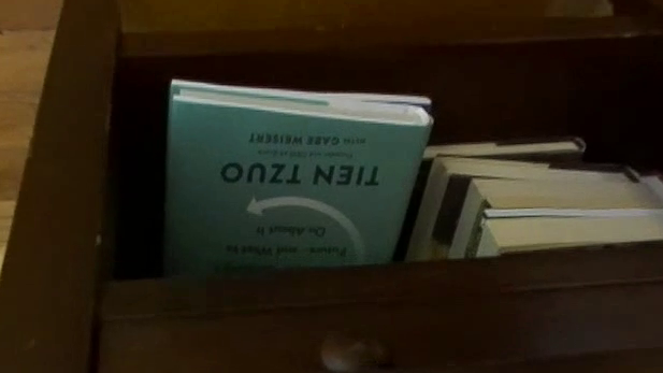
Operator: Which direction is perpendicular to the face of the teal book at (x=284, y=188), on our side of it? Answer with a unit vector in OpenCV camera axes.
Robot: x=0.16, y=0.49, z=-0.86
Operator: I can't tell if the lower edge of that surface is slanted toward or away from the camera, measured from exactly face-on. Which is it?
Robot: Away
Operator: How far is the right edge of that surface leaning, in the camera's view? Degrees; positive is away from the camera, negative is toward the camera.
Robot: 7
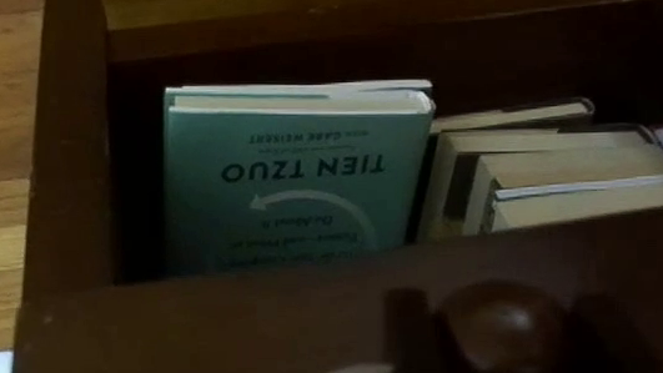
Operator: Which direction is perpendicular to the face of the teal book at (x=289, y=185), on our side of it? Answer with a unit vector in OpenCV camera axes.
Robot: x=0.20, y=0.57, z=-0.80
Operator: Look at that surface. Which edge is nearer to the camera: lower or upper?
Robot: Upper
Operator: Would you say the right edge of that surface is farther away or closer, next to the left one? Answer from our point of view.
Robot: Farther away
